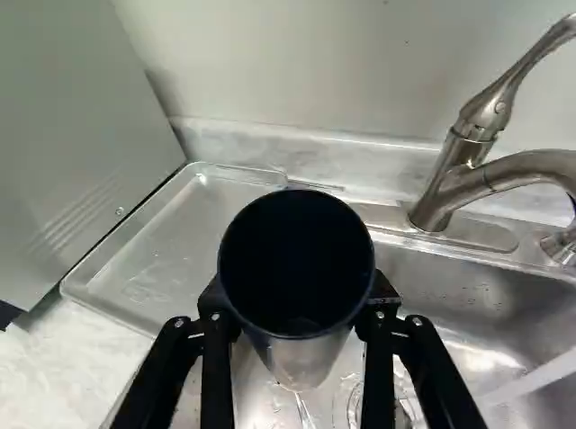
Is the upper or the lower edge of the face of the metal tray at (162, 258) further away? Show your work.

Normal (right, down, forward): x=-0.09, y=-0.70, z=-0.71
Result: upper

